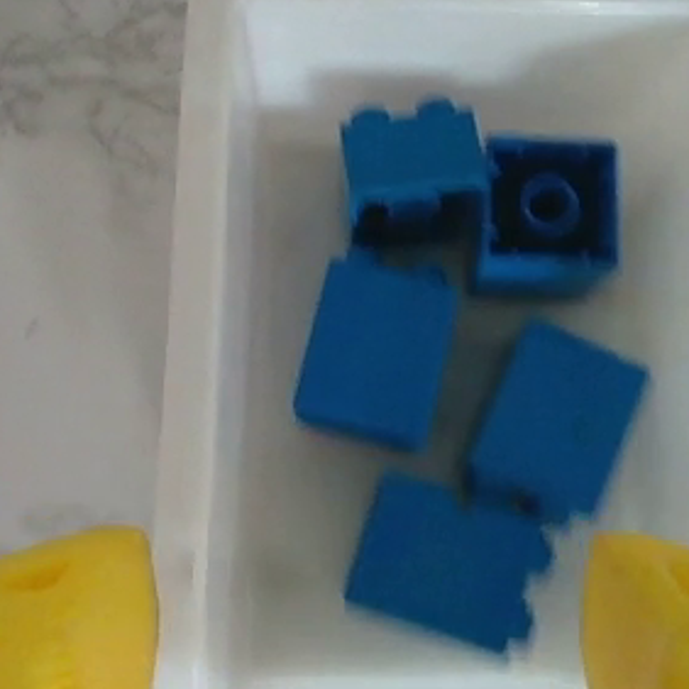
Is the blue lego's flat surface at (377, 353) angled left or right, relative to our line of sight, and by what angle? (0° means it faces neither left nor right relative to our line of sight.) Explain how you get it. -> Normal (right, down, forward): x=0.03, y=-0.19, z=-0.98
Result: 4° right
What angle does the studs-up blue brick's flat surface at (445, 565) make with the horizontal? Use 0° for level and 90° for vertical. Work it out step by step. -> Normal (right, down, forward): x=0.00, y=-0.11, z=-0.99
Up: x=0.00, y=-0.18, z=-0.98
Result: 4°
